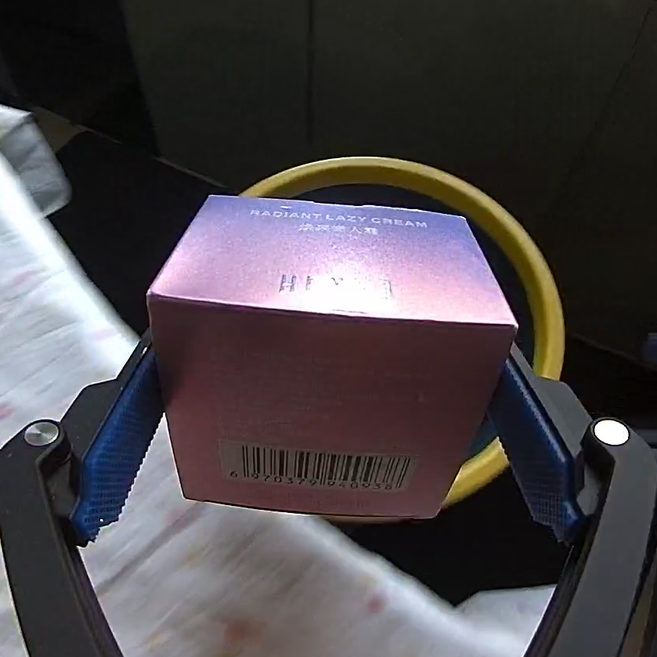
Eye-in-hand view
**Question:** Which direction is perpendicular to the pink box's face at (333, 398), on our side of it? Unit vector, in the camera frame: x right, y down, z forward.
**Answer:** [-0.02, 0.62, -0.79]

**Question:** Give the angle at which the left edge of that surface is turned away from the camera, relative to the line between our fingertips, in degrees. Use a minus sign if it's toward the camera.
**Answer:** 3

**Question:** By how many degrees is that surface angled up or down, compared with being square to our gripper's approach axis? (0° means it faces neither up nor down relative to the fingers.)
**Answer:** down by 9°

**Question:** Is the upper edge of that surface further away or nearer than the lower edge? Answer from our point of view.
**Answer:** nearer

